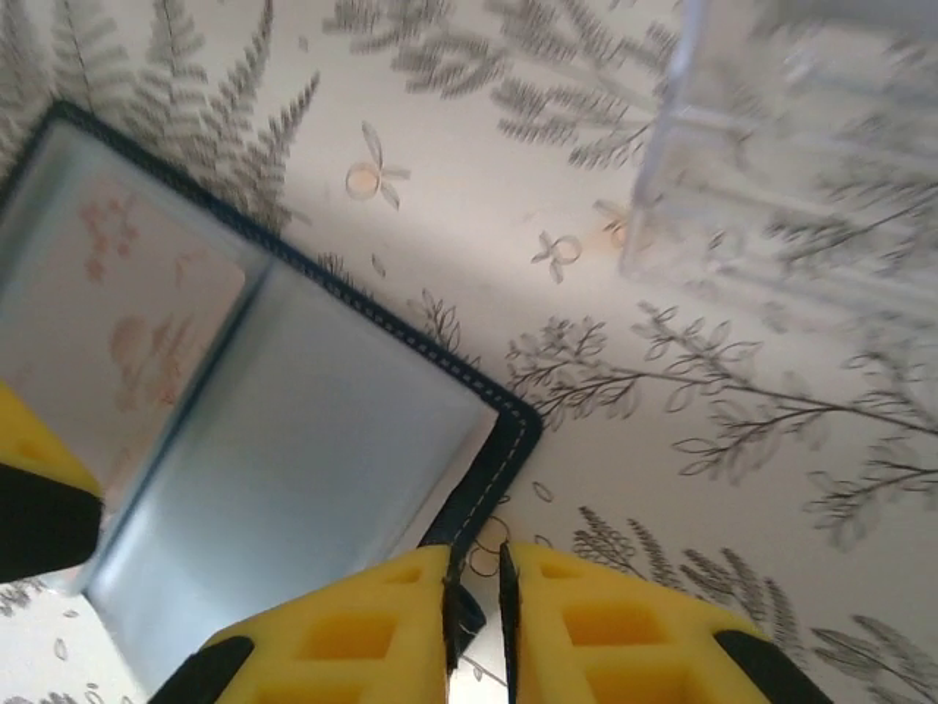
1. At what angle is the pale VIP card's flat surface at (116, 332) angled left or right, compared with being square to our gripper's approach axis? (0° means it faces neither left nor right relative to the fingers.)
left by 16 degrees
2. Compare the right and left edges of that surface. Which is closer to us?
the right edge
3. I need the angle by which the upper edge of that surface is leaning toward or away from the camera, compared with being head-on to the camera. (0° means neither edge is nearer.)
away from the camera by 8 degrees
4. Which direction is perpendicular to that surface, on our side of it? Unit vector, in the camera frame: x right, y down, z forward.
[-0.25, -0.07, -0.97]
